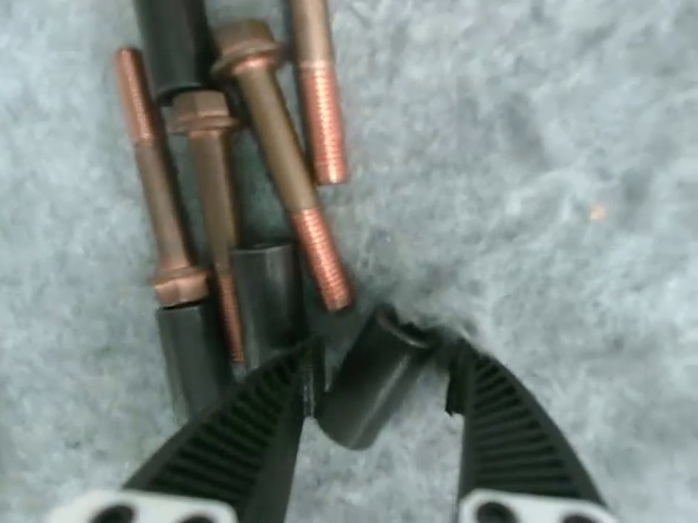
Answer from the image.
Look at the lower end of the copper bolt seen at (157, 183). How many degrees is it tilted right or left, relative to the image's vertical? 13 degrees right
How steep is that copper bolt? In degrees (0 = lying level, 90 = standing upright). 5 degrees
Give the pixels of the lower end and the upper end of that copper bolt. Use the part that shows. (185, 303) and (125, 48)
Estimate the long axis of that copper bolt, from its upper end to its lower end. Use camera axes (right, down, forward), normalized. x=0.24, y=0.97, z=-0.03
